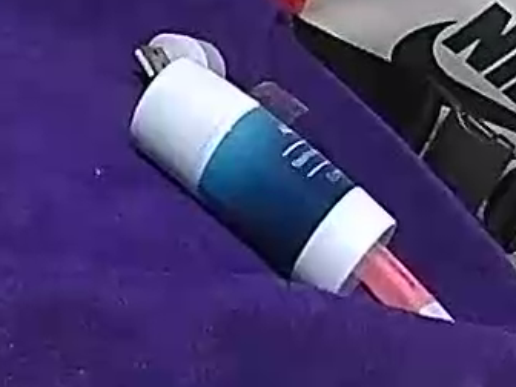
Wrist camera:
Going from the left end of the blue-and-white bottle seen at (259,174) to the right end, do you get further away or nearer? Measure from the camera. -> Nearer
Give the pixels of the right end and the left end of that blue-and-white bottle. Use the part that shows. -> (364,272) and (146,85)
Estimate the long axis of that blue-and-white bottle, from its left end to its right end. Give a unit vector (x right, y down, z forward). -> [0.75, 0.62, -0.23]
